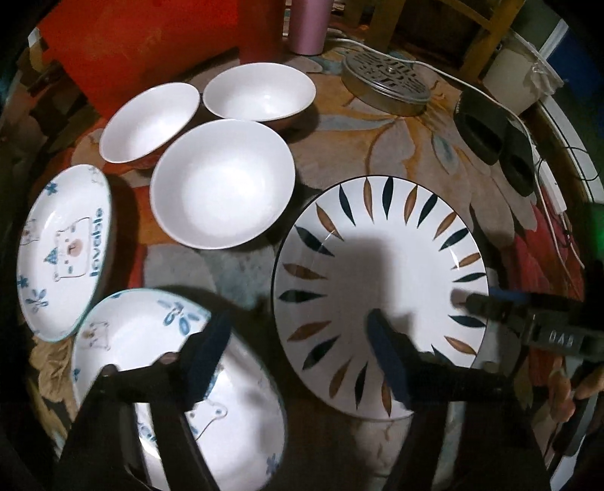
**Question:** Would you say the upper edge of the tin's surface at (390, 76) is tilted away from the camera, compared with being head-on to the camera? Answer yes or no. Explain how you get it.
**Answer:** Normal (right, down, forward): x=0.11, y=-0.32, z=-0.94
Result: Yes

